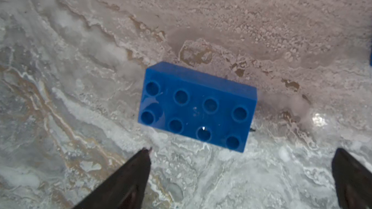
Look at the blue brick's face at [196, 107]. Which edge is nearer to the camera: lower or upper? the upper edge
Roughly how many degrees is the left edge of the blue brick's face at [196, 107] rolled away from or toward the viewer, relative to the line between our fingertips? 2 deg away from the viewer
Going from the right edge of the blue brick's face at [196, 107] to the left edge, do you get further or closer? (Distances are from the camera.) further
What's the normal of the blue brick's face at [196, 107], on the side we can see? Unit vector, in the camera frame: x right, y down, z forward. (-0.29, 0.40, -0.87)
